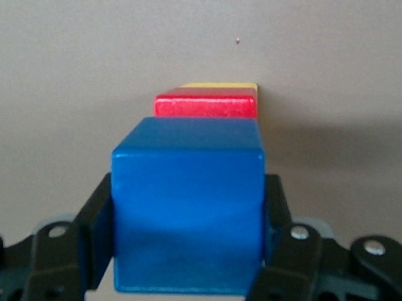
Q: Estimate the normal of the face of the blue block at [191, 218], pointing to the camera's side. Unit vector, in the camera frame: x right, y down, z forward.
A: (-0.07, 0.23, -0.97)
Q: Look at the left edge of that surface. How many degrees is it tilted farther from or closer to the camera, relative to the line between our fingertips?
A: farther from the camera by 2°
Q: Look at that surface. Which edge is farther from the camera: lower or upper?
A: the lower edge
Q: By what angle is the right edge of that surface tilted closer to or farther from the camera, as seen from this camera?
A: closer to the camera by 5°
